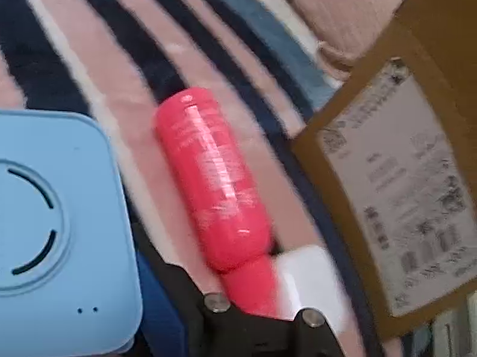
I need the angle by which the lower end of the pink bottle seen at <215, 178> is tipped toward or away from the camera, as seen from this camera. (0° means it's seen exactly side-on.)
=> 15° toward the camera
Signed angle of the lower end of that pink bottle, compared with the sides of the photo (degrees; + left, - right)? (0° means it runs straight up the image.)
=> -19
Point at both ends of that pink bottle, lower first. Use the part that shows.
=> <242, 267> and <180, 92>
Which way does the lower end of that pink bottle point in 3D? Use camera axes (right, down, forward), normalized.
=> x=0.37, y=0.90, z=-0.22
